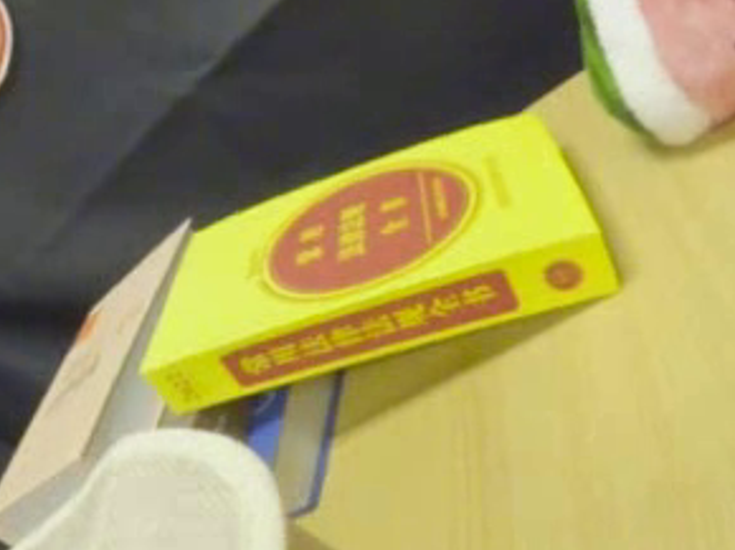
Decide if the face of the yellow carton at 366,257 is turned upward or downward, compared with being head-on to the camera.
upward
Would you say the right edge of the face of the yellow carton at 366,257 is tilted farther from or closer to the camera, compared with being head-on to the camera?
closer to the camera
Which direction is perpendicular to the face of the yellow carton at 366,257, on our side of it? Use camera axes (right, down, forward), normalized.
(-0.43, -0.75, -0.50)
